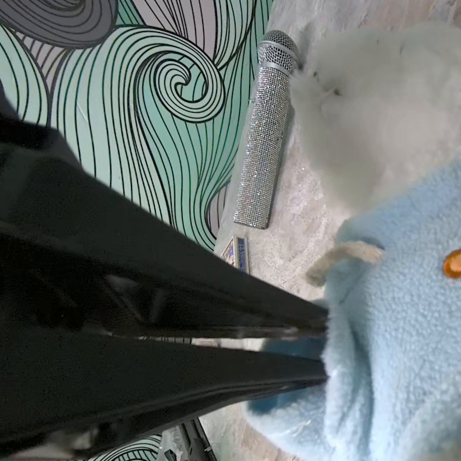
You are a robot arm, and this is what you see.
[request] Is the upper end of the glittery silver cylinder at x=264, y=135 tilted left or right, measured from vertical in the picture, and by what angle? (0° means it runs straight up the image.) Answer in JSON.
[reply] {"direction": "right", "degrees": 10}
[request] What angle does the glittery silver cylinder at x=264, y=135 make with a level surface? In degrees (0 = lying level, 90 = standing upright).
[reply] 3°
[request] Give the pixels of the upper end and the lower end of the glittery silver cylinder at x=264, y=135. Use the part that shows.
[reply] x=282, y=32 and x=249, y=226
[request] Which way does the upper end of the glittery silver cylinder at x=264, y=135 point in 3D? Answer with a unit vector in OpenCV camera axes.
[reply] [0.19, -0.98, 0.01]
